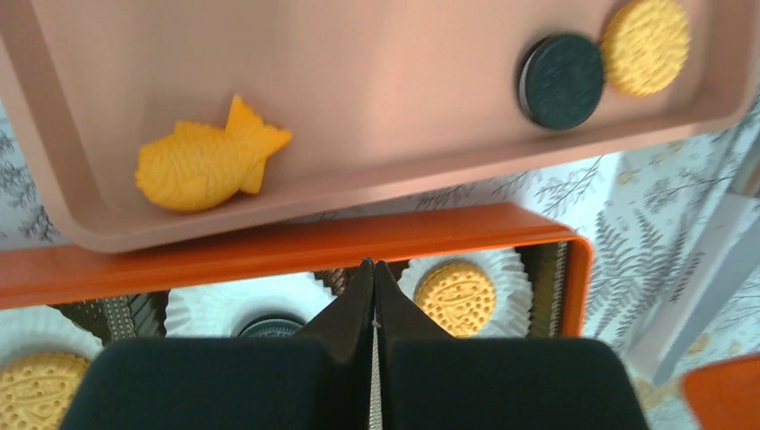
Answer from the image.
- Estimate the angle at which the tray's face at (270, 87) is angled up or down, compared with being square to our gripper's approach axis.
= up by 35 degrees
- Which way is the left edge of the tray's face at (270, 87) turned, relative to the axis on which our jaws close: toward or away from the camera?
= toward
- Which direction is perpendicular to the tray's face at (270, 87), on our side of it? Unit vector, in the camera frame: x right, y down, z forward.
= (0.23, 0.25, -0.94)
